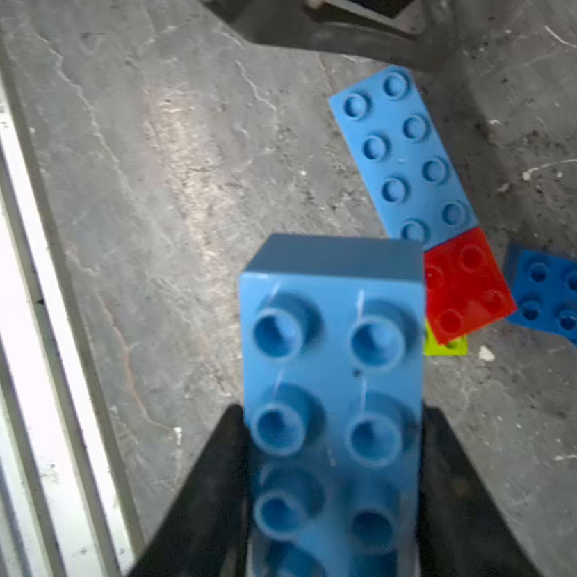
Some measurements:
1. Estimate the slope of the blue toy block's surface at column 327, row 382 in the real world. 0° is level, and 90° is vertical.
5°
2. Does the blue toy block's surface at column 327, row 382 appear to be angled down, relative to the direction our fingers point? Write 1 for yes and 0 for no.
0
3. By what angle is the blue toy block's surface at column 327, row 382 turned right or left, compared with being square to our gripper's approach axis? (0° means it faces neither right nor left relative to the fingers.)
2° left
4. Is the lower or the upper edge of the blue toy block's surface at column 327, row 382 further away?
lower
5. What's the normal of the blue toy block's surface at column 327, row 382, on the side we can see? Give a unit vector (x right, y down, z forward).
x=-0.15, y=0.34, z=-0.93
